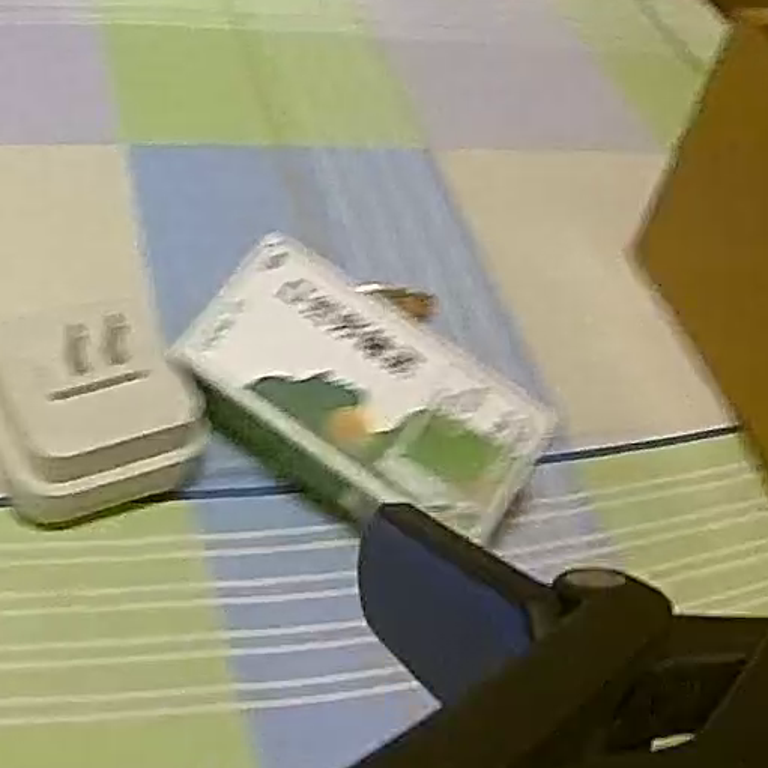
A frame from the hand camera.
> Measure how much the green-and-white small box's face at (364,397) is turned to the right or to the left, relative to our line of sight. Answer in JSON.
{"direction": "right", "degrees": 9}
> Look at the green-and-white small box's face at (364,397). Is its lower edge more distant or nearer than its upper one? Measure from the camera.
Nearer.
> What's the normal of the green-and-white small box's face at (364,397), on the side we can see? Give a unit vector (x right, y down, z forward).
x=0.16, y=-0.40, z=-0.90
